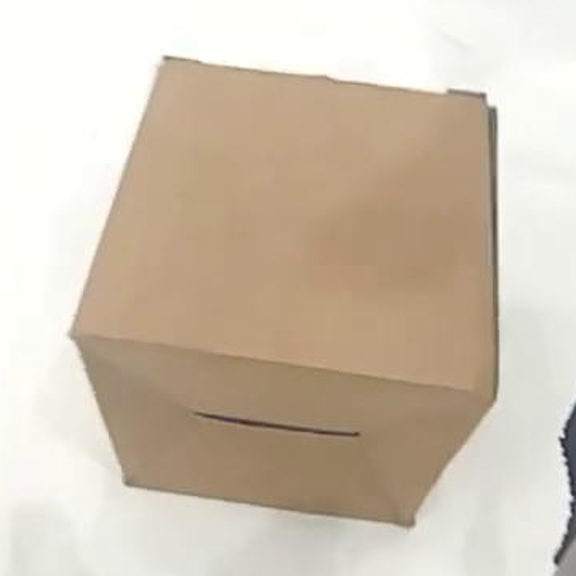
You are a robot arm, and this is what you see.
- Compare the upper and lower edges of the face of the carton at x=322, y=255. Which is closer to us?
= lower
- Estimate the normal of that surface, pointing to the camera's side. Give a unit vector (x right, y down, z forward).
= x=0.08, y=-0.50, z=-0.86
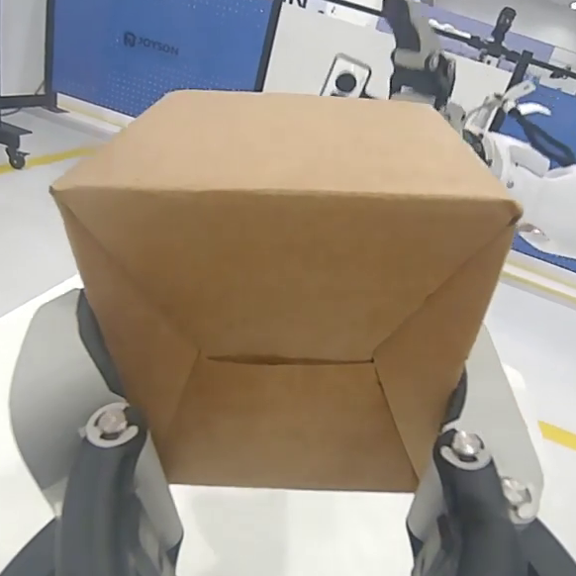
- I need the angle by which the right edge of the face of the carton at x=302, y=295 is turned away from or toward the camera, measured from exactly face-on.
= toward by 2 deg
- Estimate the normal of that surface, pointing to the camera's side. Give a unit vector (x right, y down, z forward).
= x=-0.05, y=0.56, z=-0.83
